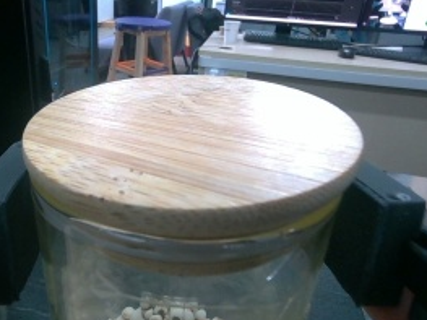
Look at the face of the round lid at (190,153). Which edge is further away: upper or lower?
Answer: upper
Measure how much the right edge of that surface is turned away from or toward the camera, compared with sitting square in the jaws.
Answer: toward by 1°
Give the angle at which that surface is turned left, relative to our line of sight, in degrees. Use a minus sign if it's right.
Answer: -6
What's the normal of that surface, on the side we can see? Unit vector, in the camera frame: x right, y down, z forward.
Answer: [0.08, -0.85, -0.52]
